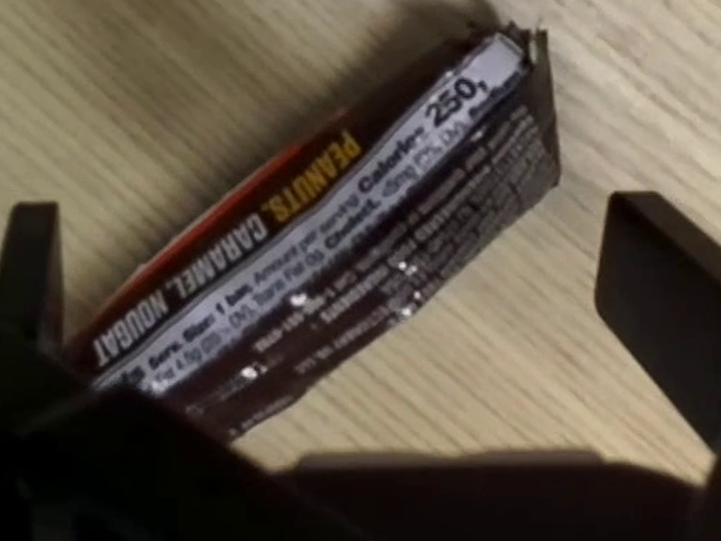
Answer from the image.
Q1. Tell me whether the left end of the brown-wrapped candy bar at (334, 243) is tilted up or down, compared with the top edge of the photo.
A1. down

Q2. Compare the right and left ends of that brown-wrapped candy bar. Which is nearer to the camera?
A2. right

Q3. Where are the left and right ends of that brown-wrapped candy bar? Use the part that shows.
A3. (112, 420) and (565, 57)

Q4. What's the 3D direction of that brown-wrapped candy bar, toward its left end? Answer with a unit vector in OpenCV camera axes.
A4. (-0.77, 0.62, 0.14)

